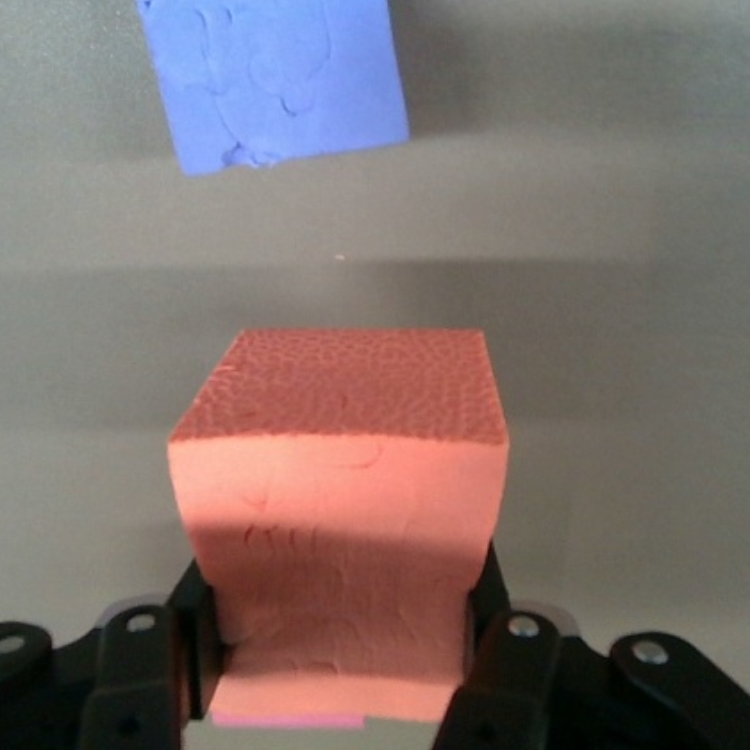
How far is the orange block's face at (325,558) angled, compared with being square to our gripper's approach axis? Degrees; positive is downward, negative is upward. 13
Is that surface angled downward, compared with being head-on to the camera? Yes
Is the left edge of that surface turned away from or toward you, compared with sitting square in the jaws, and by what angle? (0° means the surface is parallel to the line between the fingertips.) Away from me by 1°
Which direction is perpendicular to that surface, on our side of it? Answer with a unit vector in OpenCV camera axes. x=-0.04, y=0.37, z=-0.93
